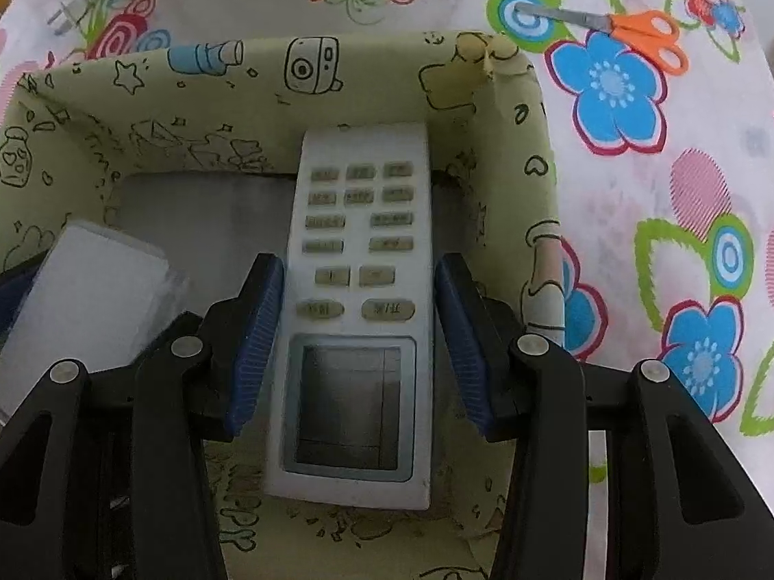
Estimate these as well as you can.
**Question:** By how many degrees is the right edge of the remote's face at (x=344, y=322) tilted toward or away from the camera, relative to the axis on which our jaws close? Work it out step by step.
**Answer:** Normal (right, down, forward): x=-0.14, y=-0.24, z=-0.96
Line between the fingertips: x=1.00, y=-0.01, z=0.07
Result: toward the camera by 12°

